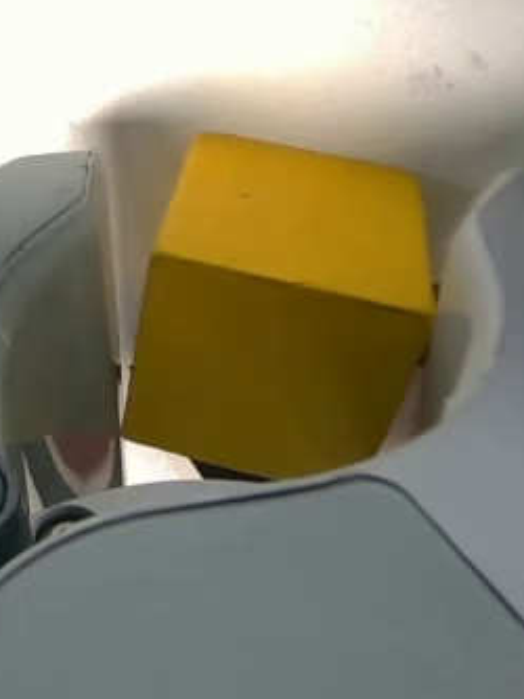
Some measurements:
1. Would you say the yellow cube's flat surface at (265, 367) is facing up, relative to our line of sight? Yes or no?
no
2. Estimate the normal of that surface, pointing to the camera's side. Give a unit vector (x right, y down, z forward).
[-0.12, 0.50, -0.86]
